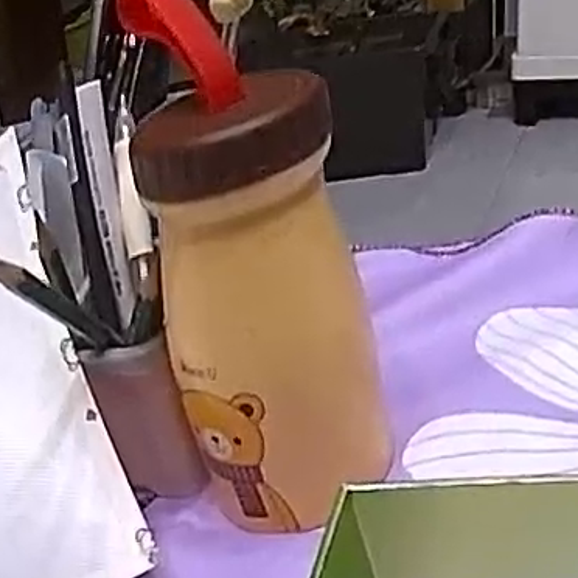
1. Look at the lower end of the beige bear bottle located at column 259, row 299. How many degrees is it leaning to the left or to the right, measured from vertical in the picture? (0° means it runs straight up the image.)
11 degrees right
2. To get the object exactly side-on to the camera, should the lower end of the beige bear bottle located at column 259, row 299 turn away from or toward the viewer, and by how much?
Turn it 23 degrees toward the viewer
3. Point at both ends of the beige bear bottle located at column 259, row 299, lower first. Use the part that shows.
column 315, row 528 and column 225, row 68
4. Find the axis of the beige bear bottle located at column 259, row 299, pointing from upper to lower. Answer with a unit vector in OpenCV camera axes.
[0.21, 0.90, 0.37]
